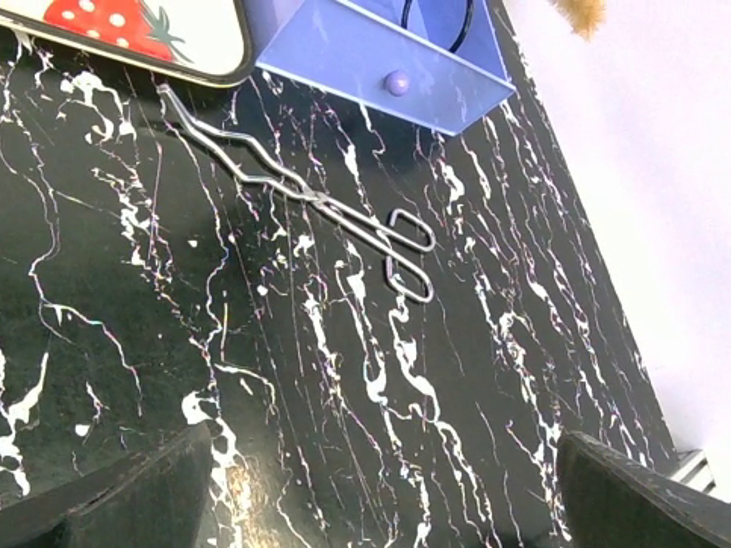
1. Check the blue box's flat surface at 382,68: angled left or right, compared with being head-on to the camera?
right
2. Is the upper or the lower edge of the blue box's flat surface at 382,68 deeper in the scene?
lower
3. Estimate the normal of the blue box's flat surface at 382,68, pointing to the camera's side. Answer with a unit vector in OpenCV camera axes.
(0.21, 0.92, -0.32)
